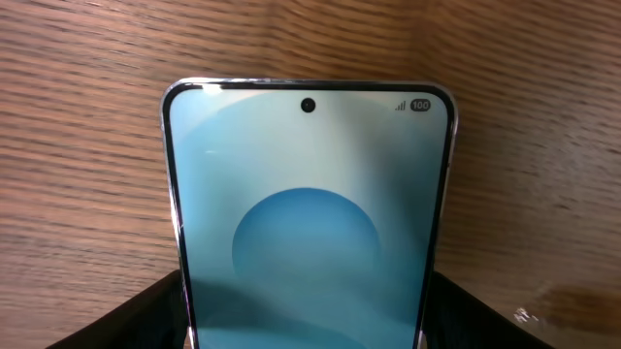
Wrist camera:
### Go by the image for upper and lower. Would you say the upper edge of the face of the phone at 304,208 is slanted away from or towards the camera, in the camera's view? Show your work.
Normal (right, down, forward): x=0.01, y=0.27, z=-0.96
Result: towards

